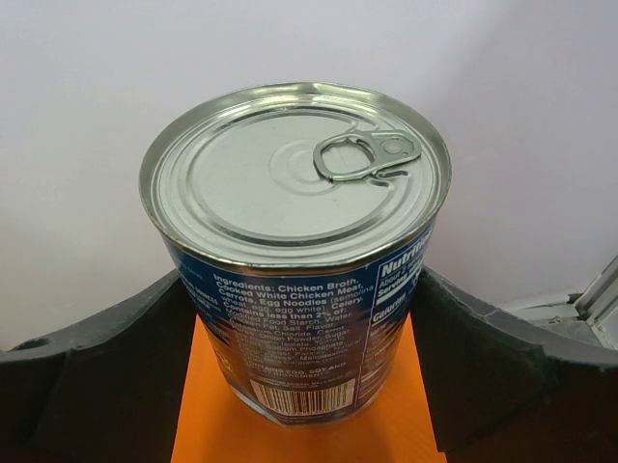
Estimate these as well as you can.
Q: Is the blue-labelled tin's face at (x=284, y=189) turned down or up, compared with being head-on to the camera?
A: up
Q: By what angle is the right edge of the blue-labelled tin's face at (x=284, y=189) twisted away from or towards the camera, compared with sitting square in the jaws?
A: towards by 2°
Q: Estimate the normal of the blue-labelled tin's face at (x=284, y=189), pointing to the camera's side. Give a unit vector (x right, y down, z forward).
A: (-0.02, -0.65, -0.76)
